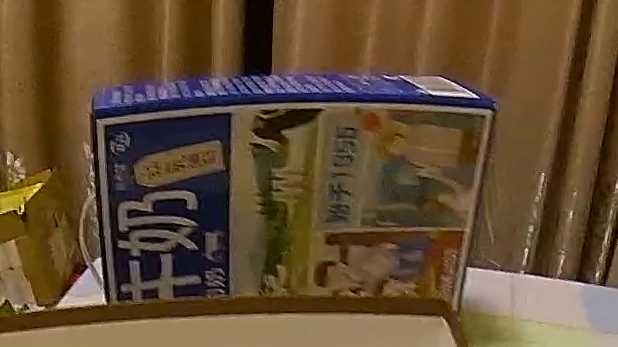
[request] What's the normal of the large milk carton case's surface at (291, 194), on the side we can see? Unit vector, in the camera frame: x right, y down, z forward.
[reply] x=0.21, y=0.29, z=-0.94
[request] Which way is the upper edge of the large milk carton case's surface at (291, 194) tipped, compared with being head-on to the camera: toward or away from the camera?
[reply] Toward the camera
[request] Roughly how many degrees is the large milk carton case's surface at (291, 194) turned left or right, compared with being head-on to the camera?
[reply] 12° right
